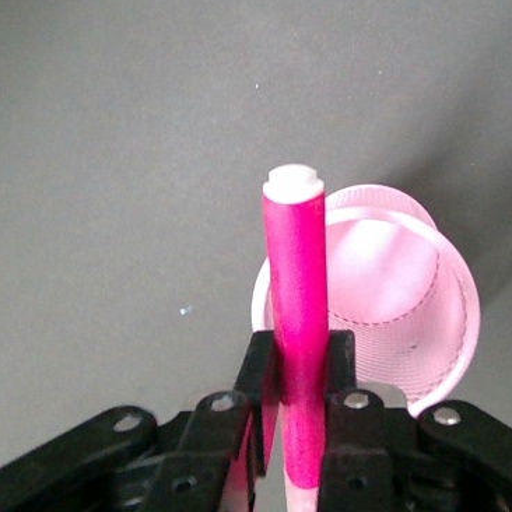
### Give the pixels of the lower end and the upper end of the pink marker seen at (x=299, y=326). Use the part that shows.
(x=308, y=511) and (x=291, y=165)

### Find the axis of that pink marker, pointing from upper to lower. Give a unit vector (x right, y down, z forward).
[0.07, 0.88, 0.47]

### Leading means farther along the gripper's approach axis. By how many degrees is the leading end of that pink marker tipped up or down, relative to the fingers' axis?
Down by 75°.

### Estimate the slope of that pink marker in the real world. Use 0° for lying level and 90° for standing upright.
14°.

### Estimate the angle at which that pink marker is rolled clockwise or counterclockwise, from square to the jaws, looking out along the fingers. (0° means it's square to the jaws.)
0°.

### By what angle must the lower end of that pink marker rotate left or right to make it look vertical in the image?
Turn it left by 3°.

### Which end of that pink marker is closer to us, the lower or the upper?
The upper end.

